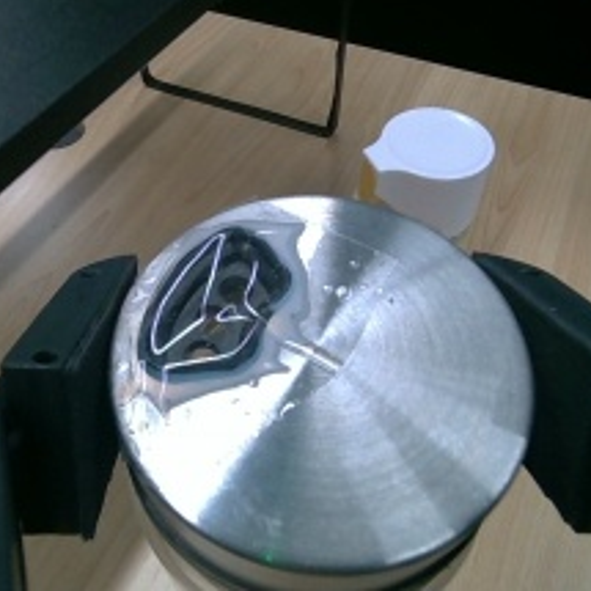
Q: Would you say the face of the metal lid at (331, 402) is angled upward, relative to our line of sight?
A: Yes
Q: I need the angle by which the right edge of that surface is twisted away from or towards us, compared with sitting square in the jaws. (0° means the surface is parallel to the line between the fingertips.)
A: 1 deg towards
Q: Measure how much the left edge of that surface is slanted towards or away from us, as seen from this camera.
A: 7 deg towards
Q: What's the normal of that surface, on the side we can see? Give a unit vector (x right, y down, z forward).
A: [0.06, -0.58, -0.82]
